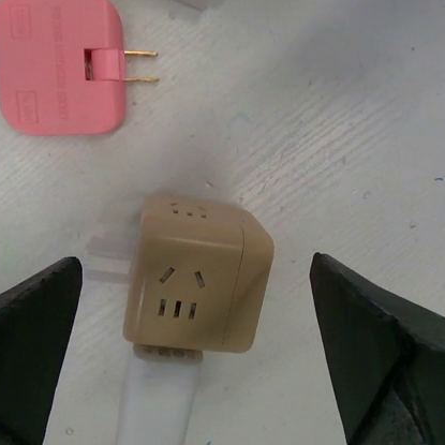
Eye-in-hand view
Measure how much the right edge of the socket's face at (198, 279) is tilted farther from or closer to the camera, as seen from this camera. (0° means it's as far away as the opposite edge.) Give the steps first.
Normal (right, down, forward): x=0.16, y=0.25, z=-0.96
Result: 6 degrees farther
